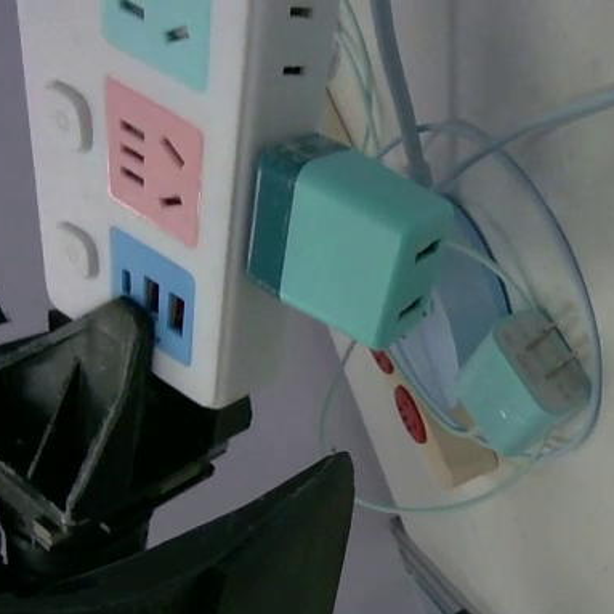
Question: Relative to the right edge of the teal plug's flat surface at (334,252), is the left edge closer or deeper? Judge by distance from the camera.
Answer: Deeper

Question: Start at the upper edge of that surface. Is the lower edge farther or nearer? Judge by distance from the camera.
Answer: Farther

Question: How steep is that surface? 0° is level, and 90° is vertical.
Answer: 34°

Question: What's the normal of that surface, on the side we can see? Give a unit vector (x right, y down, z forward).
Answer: (-0.64, 0.36, -0.68)

